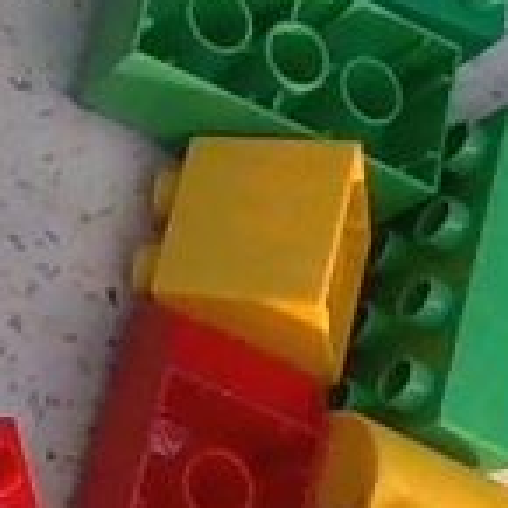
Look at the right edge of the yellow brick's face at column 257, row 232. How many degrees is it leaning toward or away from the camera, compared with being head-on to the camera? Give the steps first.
Normal (right, down, forward): x=-0.14, y=-0.48, z=-0.86
Result: 9 deg toward the camera

